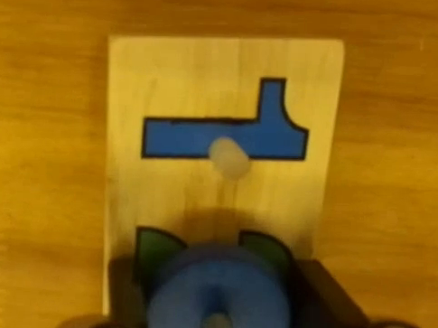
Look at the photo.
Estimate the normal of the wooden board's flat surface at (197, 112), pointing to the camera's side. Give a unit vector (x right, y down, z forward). (0.20, 0.22, -0.95)
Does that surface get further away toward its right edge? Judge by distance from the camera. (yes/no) yes
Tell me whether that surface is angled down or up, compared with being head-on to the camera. down
